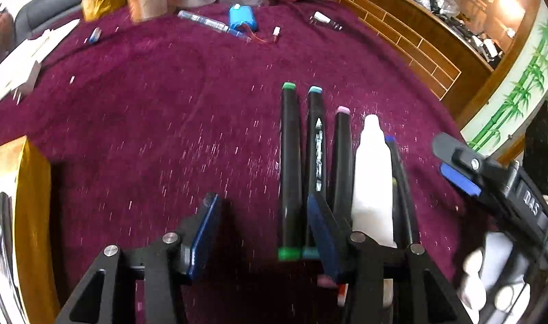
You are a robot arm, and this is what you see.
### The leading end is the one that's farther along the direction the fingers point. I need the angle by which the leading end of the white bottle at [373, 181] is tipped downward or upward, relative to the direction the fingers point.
38 degrees up.

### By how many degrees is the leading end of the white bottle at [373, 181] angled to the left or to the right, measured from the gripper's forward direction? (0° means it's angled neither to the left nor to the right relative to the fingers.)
20 degrees right.

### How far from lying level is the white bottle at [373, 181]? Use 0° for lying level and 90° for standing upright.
1 degree.

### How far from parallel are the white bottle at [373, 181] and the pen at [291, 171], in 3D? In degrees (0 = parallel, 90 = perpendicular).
13 degrees.

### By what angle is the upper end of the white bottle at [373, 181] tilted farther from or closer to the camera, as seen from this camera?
33 degrees farther.

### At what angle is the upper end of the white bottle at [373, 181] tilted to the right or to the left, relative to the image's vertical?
0 degrees.

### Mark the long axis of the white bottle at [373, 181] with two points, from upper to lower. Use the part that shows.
[369, 114] and [369, 248]

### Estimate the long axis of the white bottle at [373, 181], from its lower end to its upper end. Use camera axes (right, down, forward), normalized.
x=0.24, y=-0.82, z=0.52

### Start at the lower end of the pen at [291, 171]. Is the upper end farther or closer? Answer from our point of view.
Farther.

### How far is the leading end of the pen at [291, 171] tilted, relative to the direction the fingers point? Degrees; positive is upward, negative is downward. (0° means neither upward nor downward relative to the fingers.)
41

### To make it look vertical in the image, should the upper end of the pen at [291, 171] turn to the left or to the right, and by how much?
Turn it 1 degree right.

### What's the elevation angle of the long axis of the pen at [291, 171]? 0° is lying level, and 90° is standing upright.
0 degrees.

